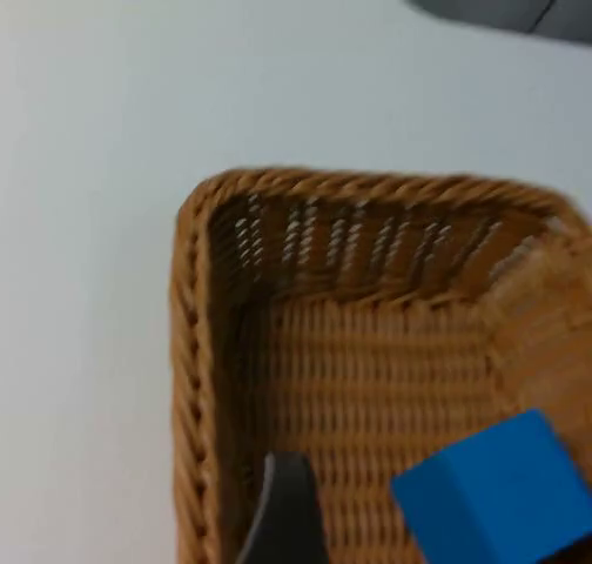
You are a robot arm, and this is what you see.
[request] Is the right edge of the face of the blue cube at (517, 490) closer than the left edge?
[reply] no
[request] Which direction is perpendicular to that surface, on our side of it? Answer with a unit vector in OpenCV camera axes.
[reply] x=0.26, y=-0.44, z=-0.86
